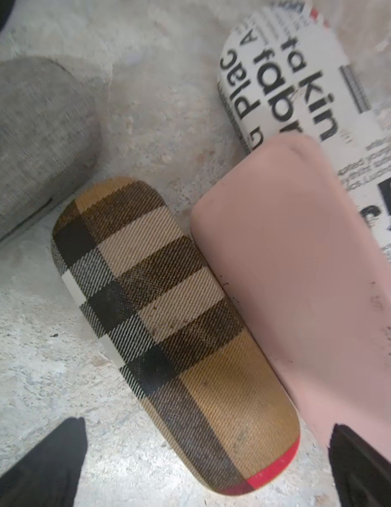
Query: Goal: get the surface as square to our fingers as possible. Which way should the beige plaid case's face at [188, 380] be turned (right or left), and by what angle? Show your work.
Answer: Normal (right, down, forward): x=-0.10, y=0.04, z=-0.99
Fingers: x=0.05, y=-0.42, z=0.91
Result: turn it 3 degrees right
